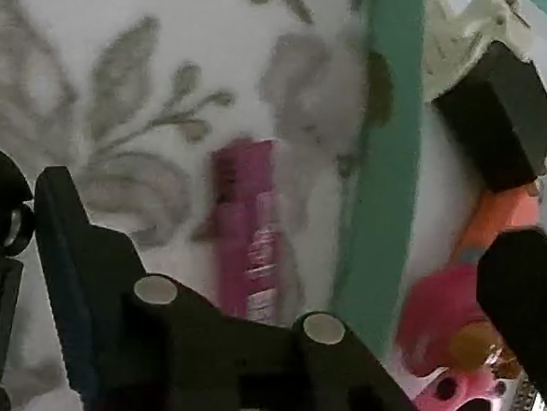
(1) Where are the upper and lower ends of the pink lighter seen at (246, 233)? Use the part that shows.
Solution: (238, 141) and (250, 325)
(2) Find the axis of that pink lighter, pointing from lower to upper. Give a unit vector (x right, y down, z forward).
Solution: x=-0.12, y=-0.99, z=-0.11
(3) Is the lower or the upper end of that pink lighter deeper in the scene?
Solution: Lower
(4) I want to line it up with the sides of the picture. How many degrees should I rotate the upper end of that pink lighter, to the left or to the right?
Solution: Turn it right by 4°
